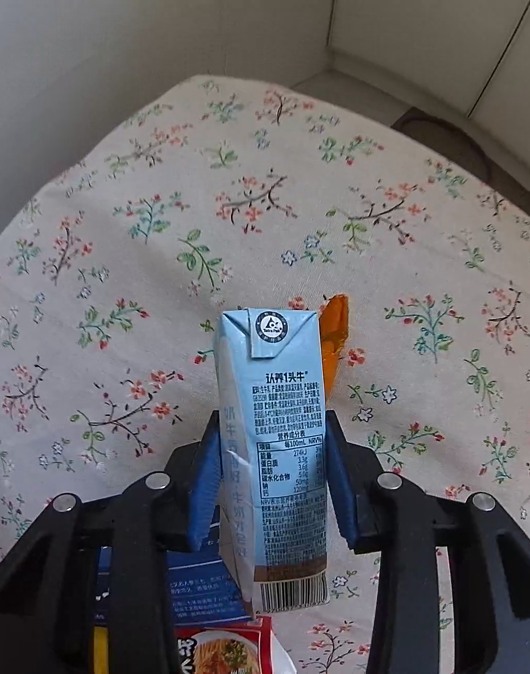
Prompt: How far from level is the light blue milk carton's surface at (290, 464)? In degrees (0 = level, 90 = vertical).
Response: 13 degrees

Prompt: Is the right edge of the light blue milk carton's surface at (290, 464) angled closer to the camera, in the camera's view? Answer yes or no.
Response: No

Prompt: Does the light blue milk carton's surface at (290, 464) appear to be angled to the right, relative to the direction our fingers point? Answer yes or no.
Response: Yes

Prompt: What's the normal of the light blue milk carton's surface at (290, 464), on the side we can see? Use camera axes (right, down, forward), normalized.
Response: [0.18, -0.14, -0.97]

